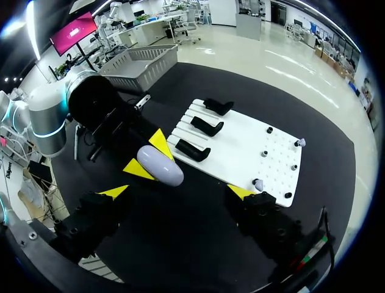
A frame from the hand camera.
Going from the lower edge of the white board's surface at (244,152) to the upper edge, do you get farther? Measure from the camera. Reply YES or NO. YES
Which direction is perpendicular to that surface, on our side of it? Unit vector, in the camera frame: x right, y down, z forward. x=-0.12, y=-0.43, z=-0.89
